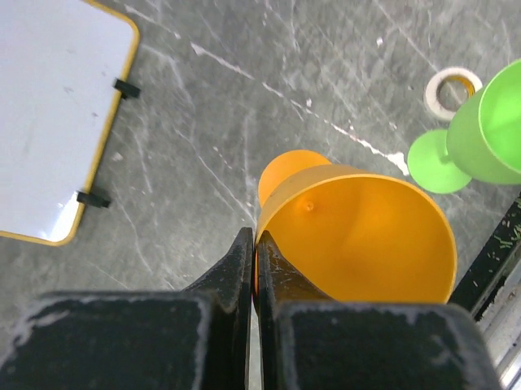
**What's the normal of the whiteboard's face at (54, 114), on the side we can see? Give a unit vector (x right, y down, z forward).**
(0.40, 0.08, -0.91)

